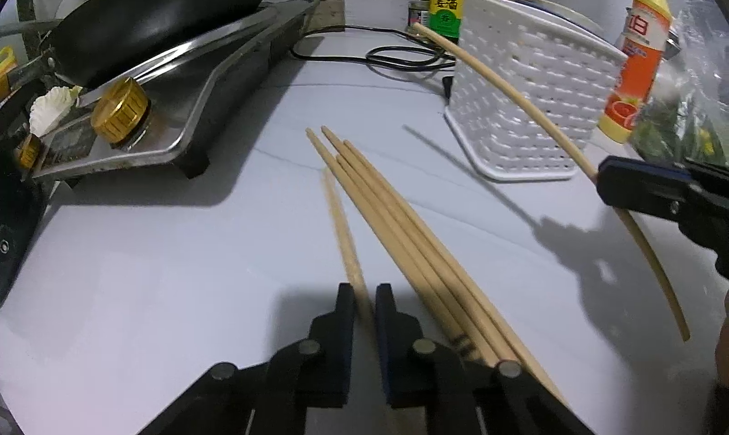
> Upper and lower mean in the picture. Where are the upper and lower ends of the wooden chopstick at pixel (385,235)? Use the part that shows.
(307,129) and (462,342)
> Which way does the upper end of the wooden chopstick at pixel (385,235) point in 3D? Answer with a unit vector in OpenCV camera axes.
[-0.48, -0.67, 0.57]
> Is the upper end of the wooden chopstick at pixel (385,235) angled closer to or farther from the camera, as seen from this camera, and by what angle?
37 degrees farther from the camera.
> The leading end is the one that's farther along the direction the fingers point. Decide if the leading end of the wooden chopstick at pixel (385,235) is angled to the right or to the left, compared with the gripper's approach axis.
To the left.
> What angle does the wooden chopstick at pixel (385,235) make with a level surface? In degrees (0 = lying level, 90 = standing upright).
1 degree.
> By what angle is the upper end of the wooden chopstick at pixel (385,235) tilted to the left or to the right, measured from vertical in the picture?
36 degrees to the left.
